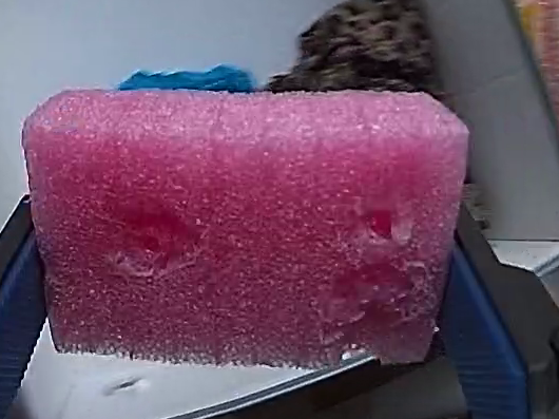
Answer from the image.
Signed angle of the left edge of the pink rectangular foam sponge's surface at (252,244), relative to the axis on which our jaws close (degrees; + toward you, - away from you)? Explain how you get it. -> Normal (right, down, forward): [0.03, 0.38, -0.92]
Line between the fingertips: [1.00, -0.01, 0.08]
Result: -2
